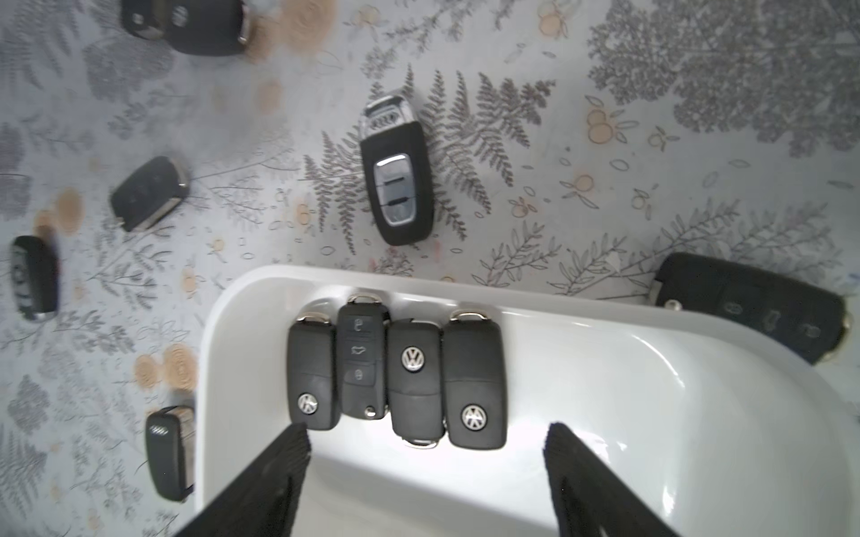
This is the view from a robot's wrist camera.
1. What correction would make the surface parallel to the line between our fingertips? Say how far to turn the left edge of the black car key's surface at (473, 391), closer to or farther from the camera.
turn it closer to the camera by 15 degrees
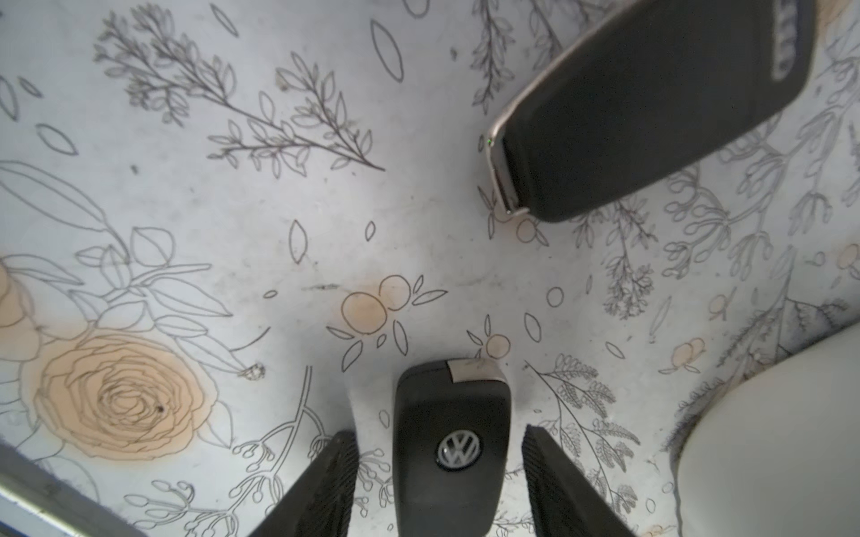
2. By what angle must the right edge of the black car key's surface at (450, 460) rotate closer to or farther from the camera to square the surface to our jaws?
turn it closer to the camera by 9 degrees
